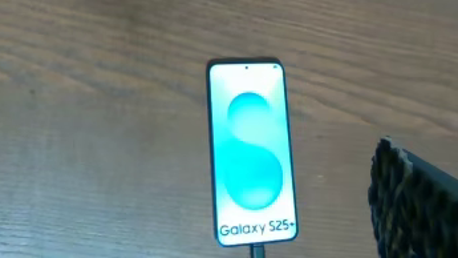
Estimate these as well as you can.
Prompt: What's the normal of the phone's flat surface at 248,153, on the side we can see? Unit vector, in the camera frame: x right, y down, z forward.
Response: [0.27, 0.02, -0.96]

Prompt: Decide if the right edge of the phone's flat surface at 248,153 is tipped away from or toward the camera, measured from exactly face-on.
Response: away from the camera

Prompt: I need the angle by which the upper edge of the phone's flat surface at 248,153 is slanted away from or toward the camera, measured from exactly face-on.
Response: toward the camera by 4 deg

